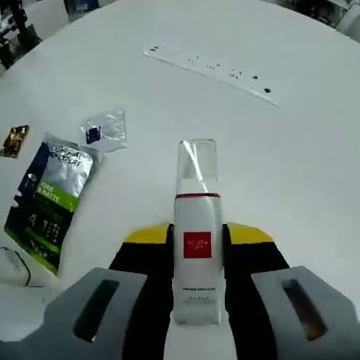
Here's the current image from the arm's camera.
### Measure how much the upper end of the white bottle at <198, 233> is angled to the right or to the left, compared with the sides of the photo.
0°

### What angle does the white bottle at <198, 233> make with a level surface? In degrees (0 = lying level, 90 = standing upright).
1°

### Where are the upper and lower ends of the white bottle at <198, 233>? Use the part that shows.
<198, 140> and <197, 324>

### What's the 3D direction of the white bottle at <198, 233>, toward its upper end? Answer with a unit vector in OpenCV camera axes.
[0.05, -0.93, 0.37]

